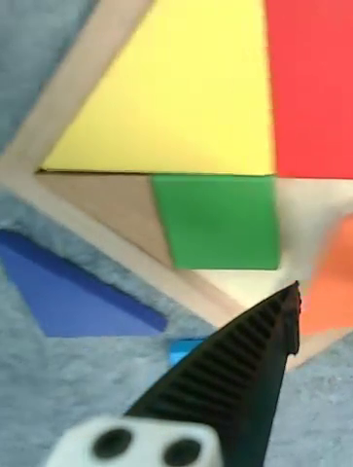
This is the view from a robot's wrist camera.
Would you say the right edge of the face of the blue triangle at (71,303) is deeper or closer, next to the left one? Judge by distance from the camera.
Closer.
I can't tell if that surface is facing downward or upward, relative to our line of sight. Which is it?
Down.
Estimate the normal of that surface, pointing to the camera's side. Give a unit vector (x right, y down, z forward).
(-0.27, 0.54, -0.80)
